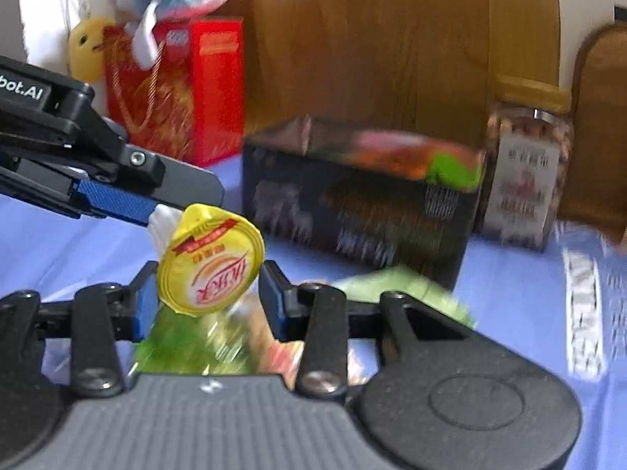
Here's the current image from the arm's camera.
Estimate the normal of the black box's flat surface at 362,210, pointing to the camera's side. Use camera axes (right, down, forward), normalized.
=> x=-0.47, y=0.37, z=-0.80
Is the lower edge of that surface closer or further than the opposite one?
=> Further
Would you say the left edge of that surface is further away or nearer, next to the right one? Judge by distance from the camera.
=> Further away
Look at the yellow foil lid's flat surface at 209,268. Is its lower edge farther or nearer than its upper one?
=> Farther
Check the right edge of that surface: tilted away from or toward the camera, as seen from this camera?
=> Away from the camera
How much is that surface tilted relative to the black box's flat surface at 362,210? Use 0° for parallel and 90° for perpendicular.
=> 62°
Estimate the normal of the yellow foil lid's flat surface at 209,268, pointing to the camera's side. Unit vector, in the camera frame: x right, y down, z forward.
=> x=0.56, y=0.37, z=-0.74
